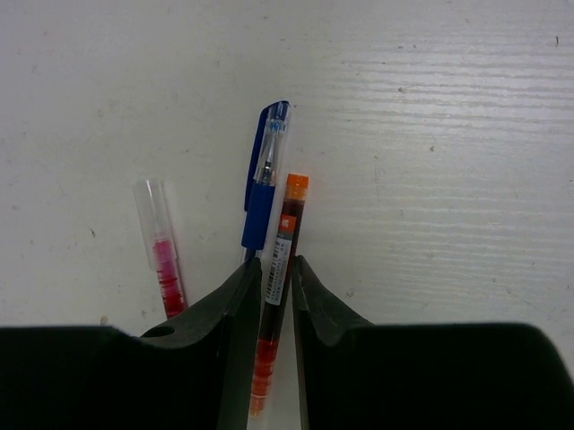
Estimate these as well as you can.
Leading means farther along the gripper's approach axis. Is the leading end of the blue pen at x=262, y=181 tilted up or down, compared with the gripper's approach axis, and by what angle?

up by 43°

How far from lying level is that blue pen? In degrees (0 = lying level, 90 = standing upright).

3°

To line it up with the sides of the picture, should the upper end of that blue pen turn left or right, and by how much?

turn it left by 10°

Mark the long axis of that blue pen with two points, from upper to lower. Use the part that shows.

x=276, y=99 and x=249, y=261

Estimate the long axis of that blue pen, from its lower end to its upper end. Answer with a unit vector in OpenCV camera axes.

x=0.17, y=-0.98, z=-0.04

